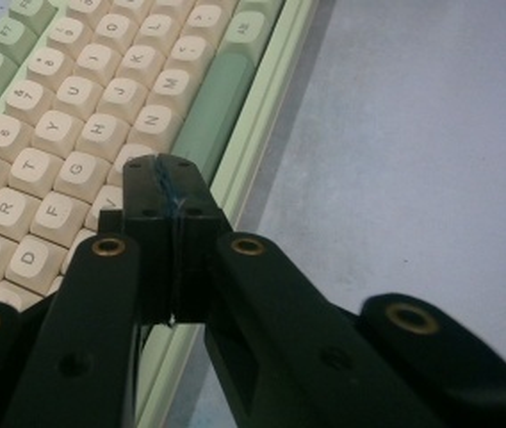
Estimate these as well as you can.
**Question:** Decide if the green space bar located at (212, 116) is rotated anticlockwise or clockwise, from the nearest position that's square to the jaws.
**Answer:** clockwise

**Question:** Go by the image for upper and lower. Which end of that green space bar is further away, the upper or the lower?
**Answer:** upper

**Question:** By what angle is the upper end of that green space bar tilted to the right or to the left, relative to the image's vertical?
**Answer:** 23 degrees right

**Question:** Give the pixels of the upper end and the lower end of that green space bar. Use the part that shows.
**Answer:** (238, 54) and (188, 173)

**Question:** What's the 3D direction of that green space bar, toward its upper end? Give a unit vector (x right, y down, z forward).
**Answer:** [0.29, -0.86, 0.42]

